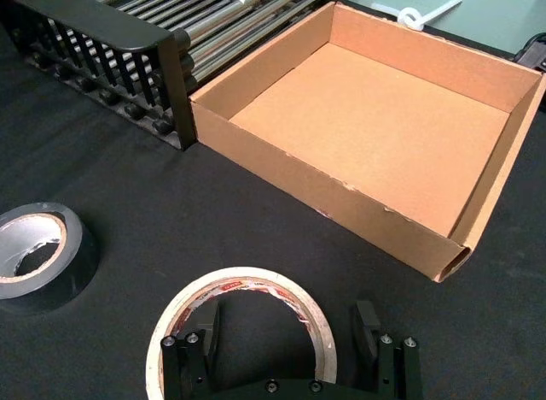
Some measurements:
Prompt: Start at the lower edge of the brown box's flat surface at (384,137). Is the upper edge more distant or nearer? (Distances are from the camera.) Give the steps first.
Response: Normal (right, down, forward): x=0.02, y=-0.61, z=-0.79
Result: more distant

